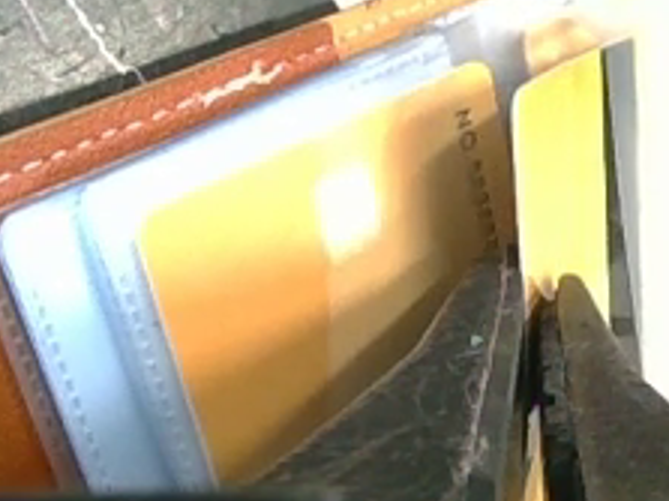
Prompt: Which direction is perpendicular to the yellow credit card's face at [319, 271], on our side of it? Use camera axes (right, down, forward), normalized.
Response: [0.59, 0.10, -0.80]

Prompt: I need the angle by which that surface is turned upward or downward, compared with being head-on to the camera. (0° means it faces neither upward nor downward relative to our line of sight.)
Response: Down by 8 degrees.

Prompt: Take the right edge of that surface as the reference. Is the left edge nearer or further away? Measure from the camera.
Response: Nearer.

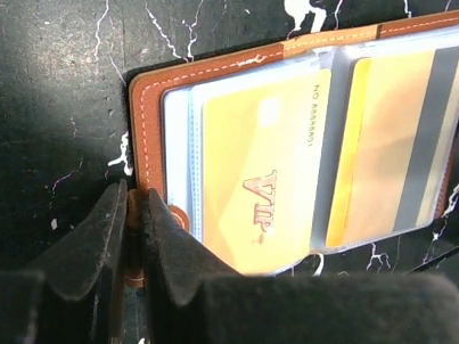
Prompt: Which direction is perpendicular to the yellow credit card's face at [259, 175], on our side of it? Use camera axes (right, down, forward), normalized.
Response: [0.54, 0.42, -0.73]

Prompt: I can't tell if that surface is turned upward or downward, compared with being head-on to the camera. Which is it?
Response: Down.

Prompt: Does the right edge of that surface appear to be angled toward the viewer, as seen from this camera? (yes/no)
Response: No.

